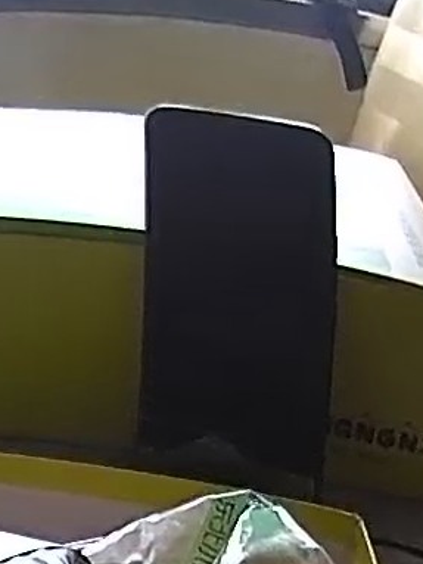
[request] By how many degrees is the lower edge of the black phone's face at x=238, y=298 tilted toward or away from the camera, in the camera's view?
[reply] 5 deg toward
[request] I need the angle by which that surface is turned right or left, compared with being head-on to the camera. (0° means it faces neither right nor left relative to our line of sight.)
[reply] 2 deg right
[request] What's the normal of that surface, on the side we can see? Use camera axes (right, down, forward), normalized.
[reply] x=0.01, y=-0.10, z=-1.00
